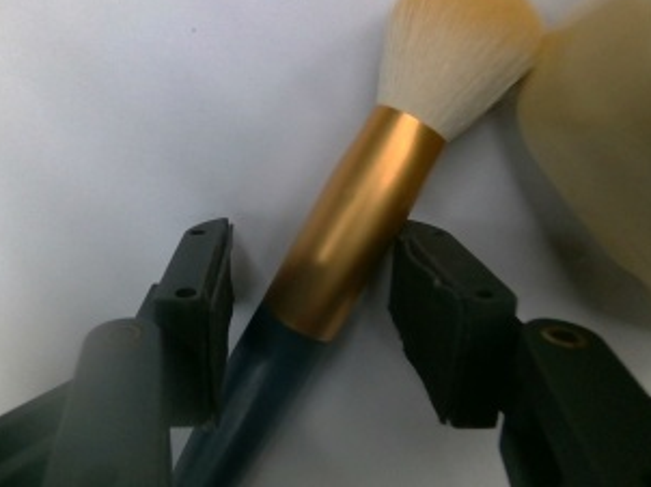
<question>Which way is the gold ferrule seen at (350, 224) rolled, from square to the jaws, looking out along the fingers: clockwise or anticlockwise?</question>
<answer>Clockwise</answer>
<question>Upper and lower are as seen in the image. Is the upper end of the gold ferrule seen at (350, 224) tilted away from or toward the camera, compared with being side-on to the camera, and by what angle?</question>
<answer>Toward by 4°</answer>
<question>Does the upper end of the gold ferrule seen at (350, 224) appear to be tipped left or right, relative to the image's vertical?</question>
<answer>Right</answer>
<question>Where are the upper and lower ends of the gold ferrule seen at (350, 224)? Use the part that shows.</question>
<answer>(413, 117) and (290, 327)</answer>
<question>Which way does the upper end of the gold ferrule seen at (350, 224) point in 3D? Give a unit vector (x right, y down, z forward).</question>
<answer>[0.50, -0.86, -0.12]</answer>
